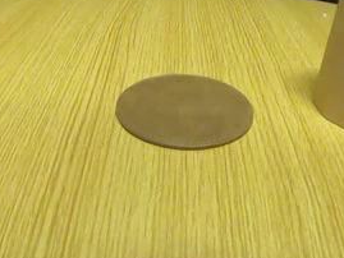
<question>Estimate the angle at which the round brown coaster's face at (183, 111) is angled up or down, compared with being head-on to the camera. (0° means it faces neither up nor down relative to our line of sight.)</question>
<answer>55 deg up.</answer>
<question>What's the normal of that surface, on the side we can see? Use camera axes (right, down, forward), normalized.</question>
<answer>(0.05, -0.79, -0.61)</answer>
